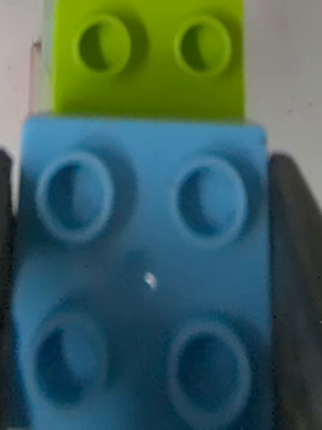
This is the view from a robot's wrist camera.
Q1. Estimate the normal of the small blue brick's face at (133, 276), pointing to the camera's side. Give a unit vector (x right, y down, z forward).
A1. [0.04, 0.19, -0.98]

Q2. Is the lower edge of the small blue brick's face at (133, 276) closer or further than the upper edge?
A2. Further

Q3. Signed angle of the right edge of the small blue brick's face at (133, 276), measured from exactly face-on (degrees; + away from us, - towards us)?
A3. 0

